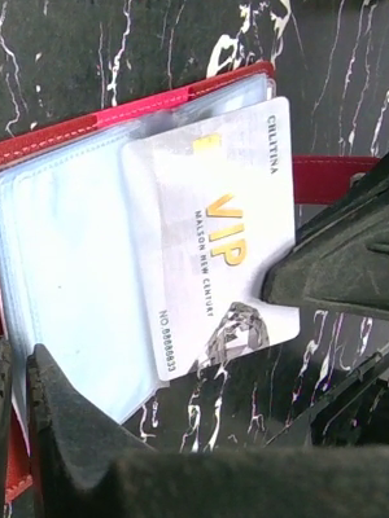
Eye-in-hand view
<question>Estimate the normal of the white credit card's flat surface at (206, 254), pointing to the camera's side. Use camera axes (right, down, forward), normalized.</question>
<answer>[0.49, 0.28, -0.83]</answer>
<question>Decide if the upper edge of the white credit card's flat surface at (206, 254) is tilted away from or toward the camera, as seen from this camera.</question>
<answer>toward</answer>
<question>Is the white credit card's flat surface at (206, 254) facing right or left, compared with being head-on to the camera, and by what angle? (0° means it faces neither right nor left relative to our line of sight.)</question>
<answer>right by 31°</answer>
